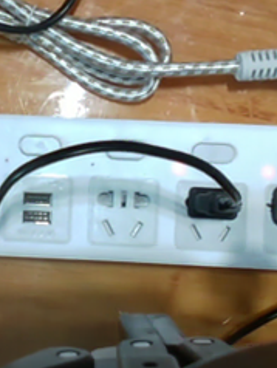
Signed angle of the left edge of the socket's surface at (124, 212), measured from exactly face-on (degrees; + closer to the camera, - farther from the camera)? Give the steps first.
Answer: Normal (right, down, forward): [0.12, 0.06, -0.99]
Result: 6
